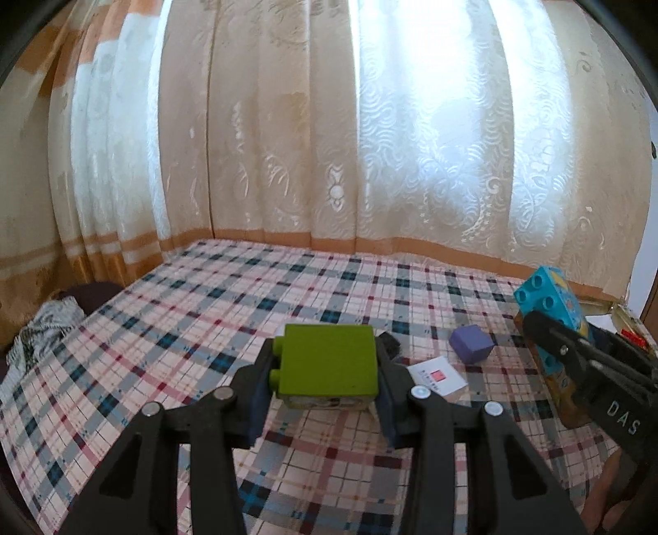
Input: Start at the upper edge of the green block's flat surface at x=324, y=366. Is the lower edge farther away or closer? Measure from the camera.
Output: closer
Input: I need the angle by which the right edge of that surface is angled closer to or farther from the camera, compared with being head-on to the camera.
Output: 1° closer to the camera
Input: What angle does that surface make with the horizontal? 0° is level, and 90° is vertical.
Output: 22°
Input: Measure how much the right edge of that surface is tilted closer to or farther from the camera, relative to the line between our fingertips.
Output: 2° closer to the camera
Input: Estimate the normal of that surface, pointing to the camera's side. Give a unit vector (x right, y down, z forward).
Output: x=0.00, y=-0.66, z=-0.75
